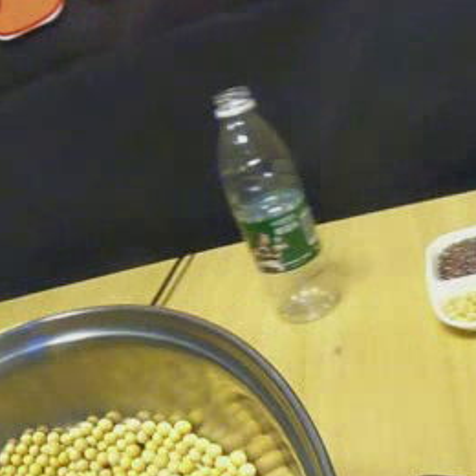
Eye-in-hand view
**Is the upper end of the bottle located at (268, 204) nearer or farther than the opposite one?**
Nearer

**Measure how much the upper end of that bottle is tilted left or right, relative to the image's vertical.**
Left by 21°

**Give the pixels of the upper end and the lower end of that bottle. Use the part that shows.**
(226, 89) and (314, 319)

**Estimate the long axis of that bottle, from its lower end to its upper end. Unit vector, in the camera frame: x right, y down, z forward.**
x=-0.34, y=-0.90, z=-0.29

